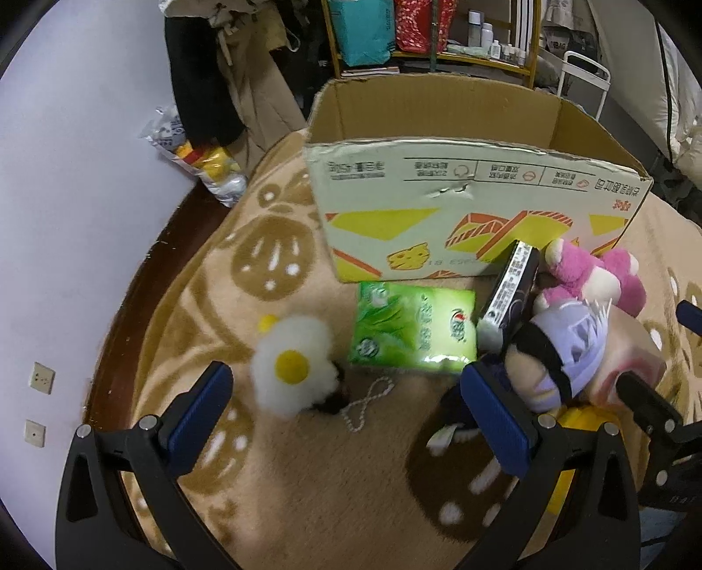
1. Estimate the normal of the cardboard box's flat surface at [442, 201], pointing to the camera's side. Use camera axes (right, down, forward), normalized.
x=-0.03, y=0.82, z=-0.57
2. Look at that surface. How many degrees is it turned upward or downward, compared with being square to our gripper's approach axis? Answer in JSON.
{"direction": "down", "degrees": 40}
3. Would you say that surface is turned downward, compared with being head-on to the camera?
yes
